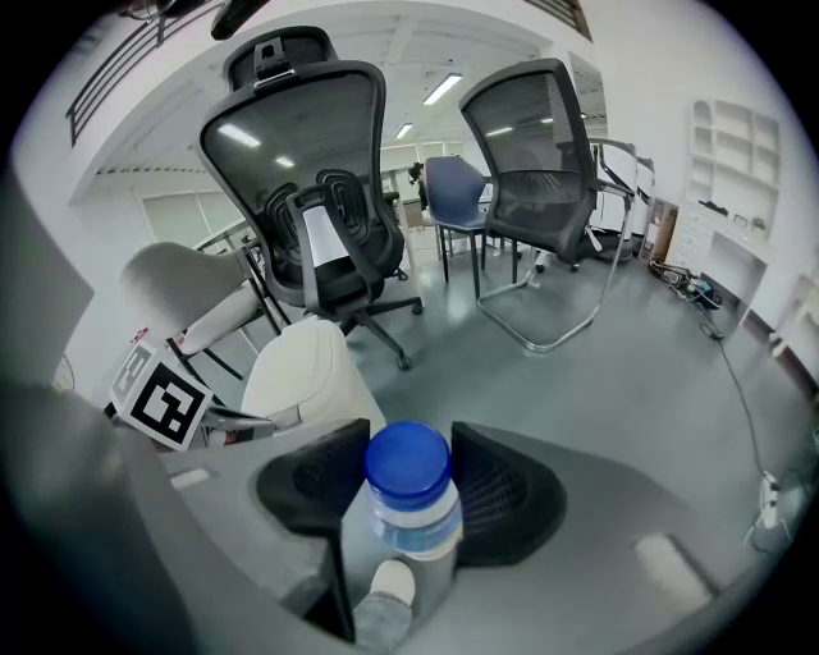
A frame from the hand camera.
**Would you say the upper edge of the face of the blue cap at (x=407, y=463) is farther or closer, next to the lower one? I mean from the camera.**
Farther

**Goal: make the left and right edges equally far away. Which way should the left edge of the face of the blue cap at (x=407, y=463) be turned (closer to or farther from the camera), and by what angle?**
Turn it 7 deg closer to the camera

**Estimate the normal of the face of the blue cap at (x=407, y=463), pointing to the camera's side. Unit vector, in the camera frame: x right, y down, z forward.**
(-0.11, -0.75, -0.65)

